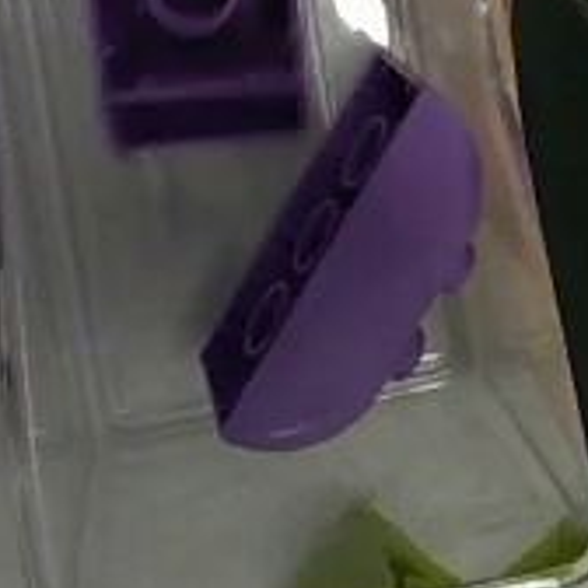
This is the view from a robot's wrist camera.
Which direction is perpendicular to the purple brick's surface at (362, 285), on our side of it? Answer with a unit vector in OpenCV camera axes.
x=0.15, y=0.33, z=-0.93
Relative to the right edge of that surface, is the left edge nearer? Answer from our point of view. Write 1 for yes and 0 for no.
1
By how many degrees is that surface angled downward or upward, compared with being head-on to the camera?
19 degrees down
